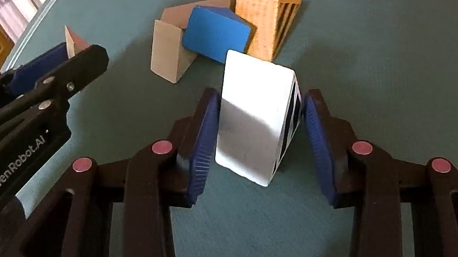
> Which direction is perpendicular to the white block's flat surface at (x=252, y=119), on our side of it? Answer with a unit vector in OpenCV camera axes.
(-0.53, 0.42, -0.74)
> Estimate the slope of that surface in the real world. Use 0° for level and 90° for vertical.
48°
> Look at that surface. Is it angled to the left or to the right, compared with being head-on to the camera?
left
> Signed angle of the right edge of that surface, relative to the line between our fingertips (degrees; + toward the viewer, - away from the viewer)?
26
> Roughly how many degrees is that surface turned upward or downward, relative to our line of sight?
down by 27°
